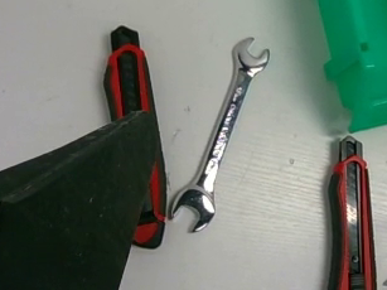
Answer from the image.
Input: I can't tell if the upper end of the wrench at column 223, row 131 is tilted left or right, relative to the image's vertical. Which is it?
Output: right
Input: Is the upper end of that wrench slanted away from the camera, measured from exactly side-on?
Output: yep
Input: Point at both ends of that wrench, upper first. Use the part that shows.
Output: column 256, row 39 and column 188, row 230
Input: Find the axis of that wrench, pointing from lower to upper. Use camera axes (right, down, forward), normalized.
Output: x=0.33, y=-0.93, z=0.15
